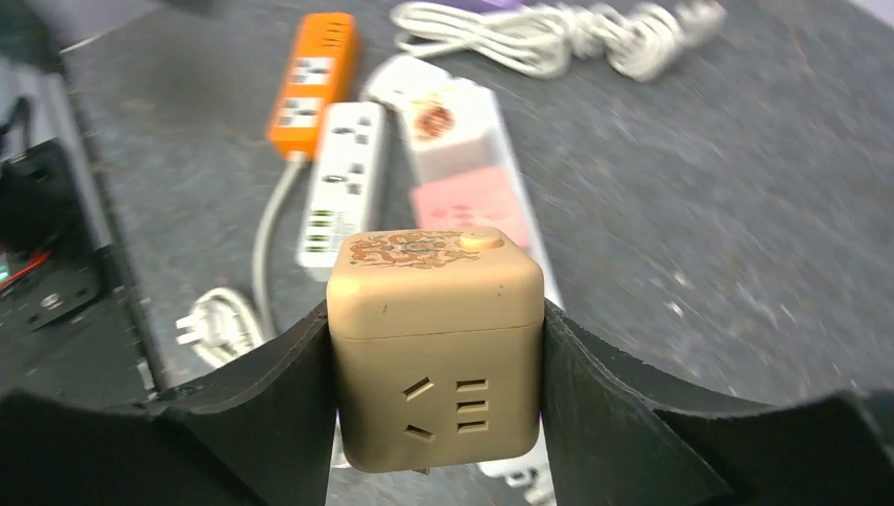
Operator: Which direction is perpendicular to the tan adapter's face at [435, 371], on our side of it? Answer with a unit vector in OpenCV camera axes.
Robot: [0.10, 0.24, -0.97]
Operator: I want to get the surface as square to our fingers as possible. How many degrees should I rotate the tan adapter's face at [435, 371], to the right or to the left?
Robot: Turn it to the left by 7 degrees.
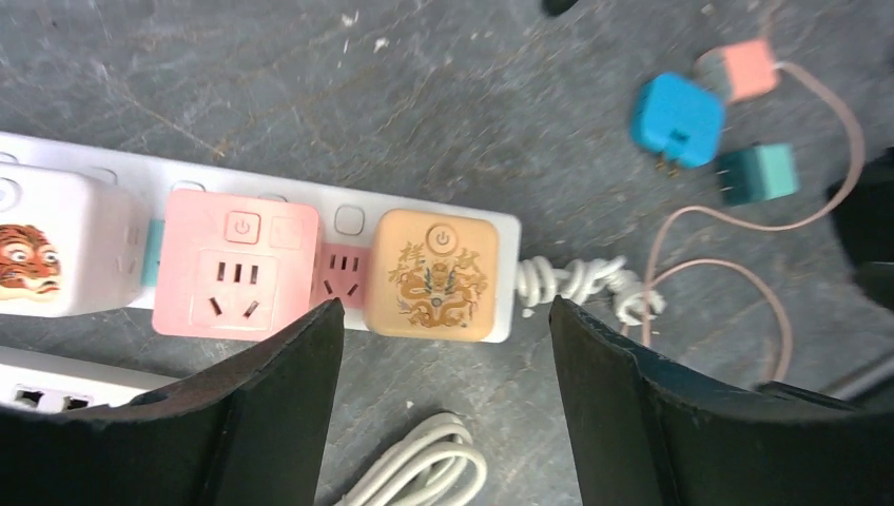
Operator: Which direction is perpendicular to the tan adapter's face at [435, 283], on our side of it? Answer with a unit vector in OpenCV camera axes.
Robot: [0.21, -0.14, -0.97]
